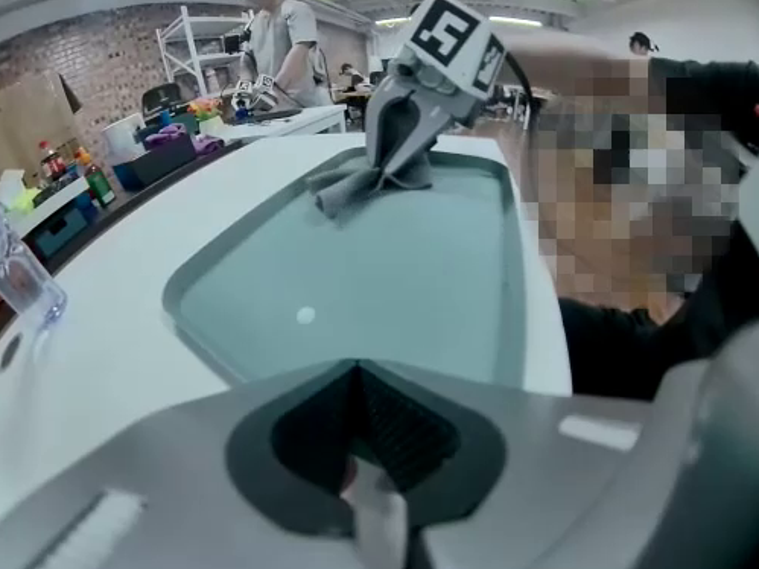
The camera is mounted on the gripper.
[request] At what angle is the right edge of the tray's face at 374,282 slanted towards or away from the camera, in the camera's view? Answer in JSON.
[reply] {"direction": "towards", "degrees": 1}
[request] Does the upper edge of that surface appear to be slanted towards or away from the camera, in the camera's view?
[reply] Away
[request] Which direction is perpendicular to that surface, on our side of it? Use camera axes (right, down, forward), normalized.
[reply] (0.00, -0.64, -0.77)
